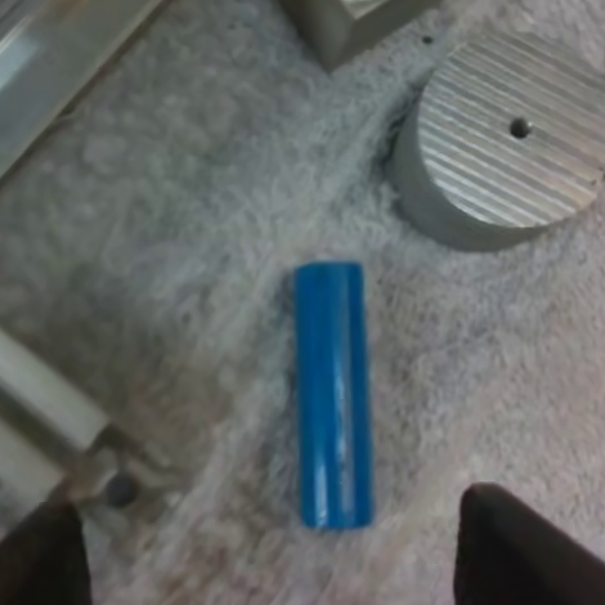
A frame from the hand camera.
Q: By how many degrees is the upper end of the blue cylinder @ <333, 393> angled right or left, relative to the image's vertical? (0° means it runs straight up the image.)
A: 2° left
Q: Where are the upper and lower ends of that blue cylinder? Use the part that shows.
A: <327, 262> and <339, 529>
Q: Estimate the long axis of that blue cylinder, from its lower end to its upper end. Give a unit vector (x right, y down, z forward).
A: (-0.04, -0.99, 0.14)
